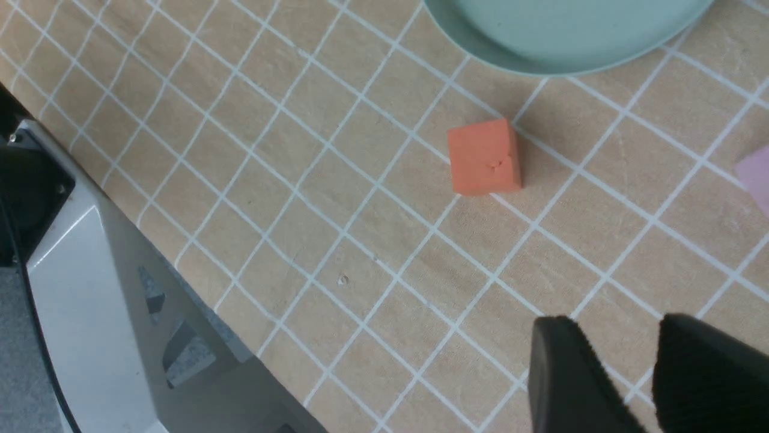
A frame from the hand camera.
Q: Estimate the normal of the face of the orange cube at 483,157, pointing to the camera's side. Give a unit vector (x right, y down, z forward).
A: [-0.38, -0.03, -0.92]
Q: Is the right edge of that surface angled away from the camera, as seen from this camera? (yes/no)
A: no
